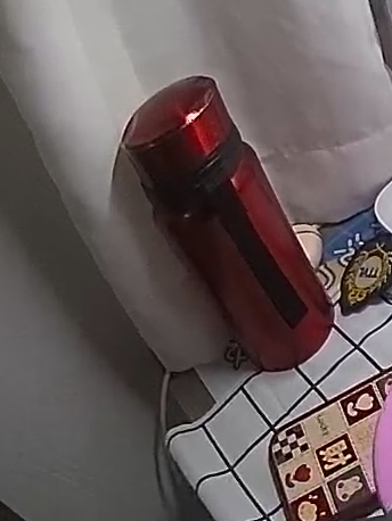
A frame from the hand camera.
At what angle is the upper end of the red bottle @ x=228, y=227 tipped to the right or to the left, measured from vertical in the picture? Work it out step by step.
Ends: upper x=161, y=89; lower x=309, y=359
Result: Left by 29°
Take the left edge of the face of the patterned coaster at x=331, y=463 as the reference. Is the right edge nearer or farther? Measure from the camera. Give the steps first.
Normal (right, down, forward): [-0.48, -0.68, -0.56]
Result: Nearer
